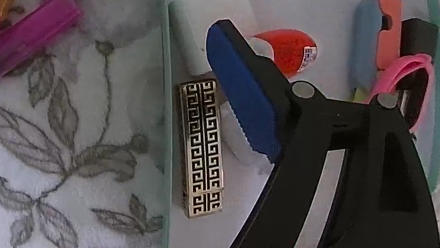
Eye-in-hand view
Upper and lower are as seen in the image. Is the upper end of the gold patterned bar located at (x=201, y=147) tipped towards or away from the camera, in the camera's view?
Towards
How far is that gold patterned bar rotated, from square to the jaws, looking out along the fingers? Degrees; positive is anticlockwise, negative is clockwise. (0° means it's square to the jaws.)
4
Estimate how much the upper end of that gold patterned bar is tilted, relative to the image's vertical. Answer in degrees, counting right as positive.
-2
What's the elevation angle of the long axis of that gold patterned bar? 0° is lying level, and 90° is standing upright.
0 degrees
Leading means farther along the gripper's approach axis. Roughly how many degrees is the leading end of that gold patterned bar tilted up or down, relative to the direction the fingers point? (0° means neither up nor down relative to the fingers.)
50 degrees up
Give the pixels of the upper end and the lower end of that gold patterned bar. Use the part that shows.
(x=197, y=77) and (x=202, y=216)
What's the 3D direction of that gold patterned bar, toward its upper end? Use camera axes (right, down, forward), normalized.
[-0.10, -0.98, -0.19]
